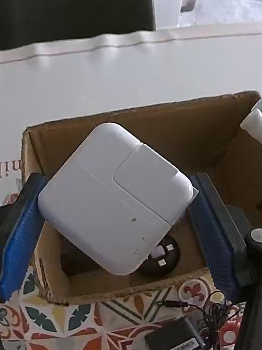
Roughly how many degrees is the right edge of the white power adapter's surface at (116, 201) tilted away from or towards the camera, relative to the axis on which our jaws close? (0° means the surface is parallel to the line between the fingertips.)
Towards the camera by 1 deg.
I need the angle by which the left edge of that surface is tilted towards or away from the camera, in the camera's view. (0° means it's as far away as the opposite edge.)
0 deg.
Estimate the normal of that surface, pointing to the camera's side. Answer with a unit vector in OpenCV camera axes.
(0.04, -0.07, -1.00)
